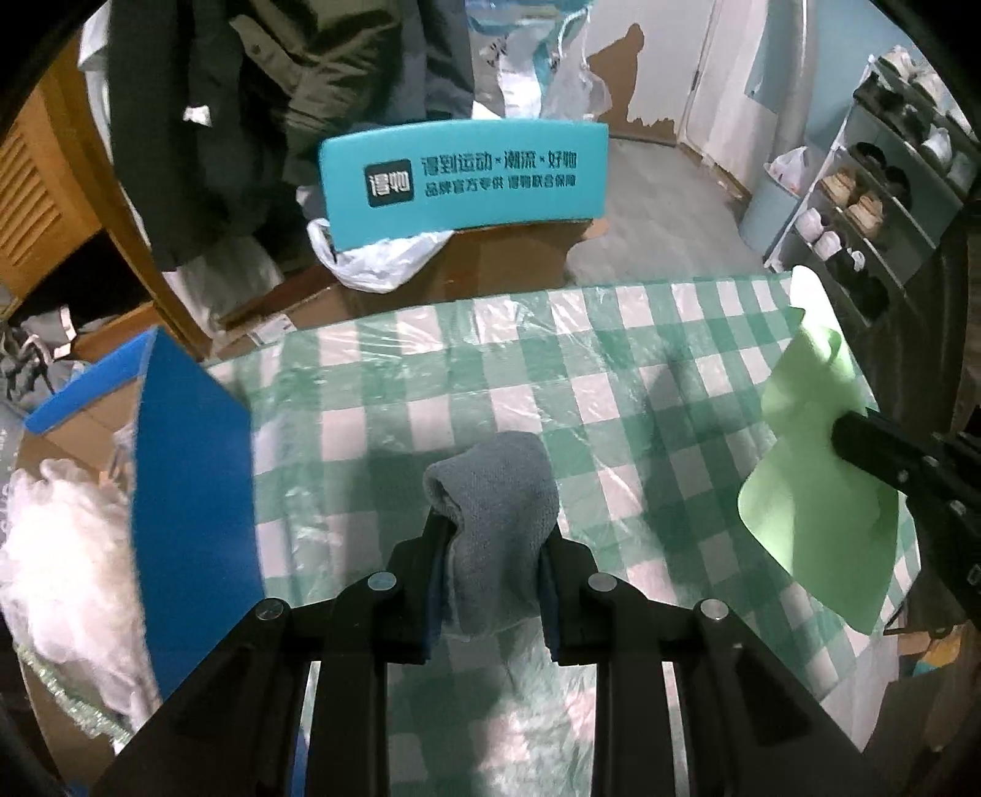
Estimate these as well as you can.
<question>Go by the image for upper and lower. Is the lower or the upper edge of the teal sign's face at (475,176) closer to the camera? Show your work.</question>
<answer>Normal (right, down, forward): [0.29, 0.66, -0.70]
Result: The upper edge</answer>
